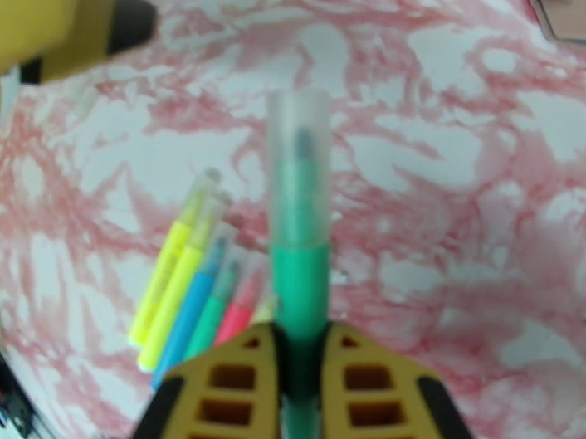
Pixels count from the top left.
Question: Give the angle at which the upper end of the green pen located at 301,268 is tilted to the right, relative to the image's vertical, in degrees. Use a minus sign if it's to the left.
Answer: -1

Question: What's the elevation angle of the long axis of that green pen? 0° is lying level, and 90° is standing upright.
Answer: 25 degrees

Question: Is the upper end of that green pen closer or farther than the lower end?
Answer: closer

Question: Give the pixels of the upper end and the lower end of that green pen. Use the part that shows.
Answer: 298,90 and 306,438

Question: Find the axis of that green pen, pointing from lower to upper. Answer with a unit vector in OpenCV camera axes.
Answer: x=-0.02, y=-0.98, z=-0.21

